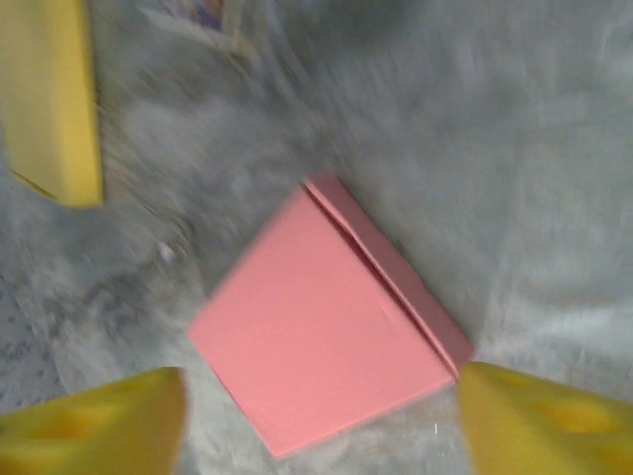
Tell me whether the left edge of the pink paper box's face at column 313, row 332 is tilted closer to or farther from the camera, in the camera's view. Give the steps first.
Normal (right, down, forward): (-0.56, 0.30, -0.77)
Result: Farther from the camera

